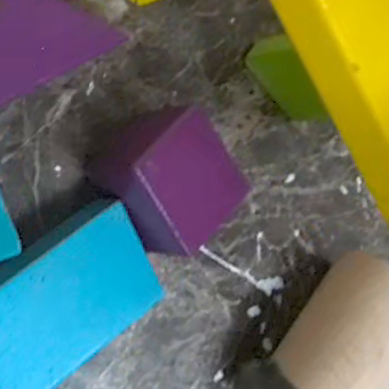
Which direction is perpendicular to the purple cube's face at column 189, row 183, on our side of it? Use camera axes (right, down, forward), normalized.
[0.58, -0.01, -0.81]
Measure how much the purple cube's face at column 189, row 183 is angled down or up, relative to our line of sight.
up by 1 degree
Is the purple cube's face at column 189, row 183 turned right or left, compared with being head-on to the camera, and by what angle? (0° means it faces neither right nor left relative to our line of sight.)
right by 35 degrees
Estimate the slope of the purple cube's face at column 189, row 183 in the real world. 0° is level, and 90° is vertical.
1 degree
